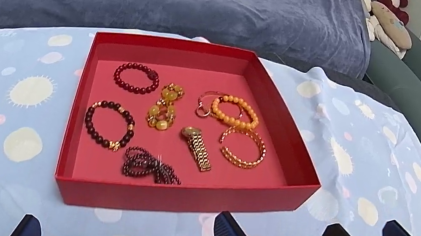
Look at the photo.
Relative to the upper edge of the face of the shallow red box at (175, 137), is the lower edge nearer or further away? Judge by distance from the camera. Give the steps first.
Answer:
Normal (right, down, forward): (0.29, -0.70, -0.66)
Result: Nearer.
